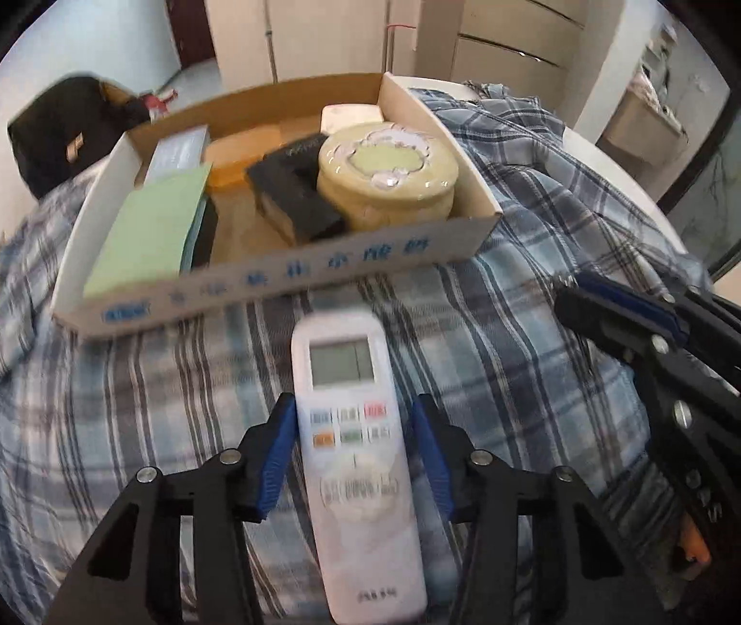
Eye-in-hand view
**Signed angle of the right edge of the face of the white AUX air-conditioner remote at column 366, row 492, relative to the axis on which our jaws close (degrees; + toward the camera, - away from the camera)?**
-2

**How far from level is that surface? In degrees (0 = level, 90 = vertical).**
2°.

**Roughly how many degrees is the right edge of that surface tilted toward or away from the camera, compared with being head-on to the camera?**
5° away from the camera.

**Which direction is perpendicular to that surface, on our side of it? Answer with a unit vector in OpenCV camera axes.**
x=0.09, y=-0.39, z=-0.92

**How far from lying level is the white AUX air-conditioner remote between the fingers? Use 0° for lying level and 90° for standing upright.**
1°.

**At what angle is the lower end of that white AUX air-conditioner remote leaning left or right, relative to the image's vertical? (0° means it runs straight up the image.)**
10° right.

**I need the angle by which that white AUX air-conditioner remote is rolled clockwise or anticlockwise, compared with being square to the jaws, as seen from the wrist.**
12° anticlockwise.

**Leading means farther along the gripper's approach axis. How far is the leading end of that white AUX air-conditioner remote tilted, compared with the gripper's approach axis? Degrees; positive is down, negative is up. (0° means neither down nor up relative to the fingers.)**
-53

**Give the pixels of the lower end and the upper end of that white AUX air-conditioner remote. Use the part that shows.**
column 389, row 623 and column 331, row 311

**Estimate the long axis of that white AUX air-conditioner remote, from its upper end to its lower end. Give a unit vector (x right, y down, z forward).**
x=0.19, y=0.90, z=-0.39

